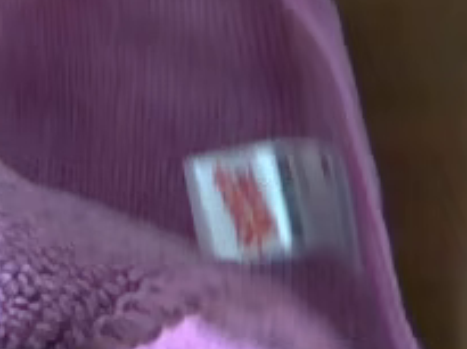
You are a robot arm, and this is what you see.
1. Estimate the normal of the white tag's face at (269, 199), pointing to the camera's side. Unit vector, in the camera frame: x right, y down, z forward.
x=-0.40, y=0.07, z=-0.92
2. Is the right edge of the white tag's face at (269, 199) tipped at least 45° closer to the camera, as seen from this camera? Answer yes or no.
No
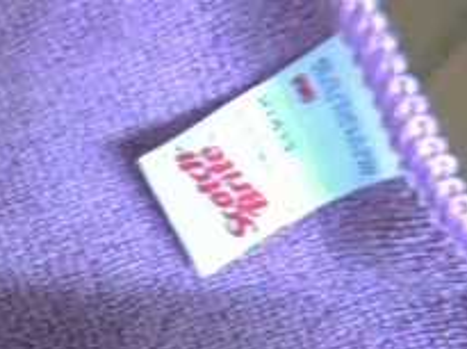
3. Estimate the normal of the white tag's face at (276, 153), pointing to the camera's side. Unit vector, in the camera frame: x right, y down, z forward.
x=0.26, y=-0.31, z=-0.92
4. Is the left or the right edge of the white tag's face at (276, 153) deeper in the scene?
Right
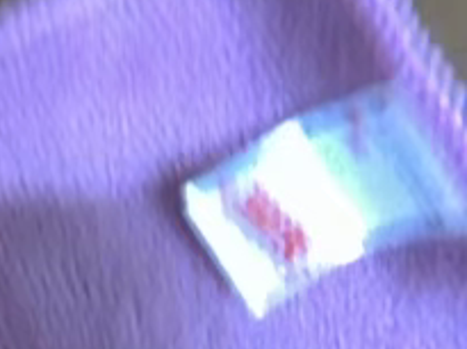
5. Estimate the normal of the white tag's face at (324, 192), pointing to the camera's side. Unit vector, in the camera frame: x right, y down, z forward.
x=0.30, y=-0.31, z=-0.90
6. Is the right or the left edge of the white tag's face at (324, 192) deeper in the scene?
Right
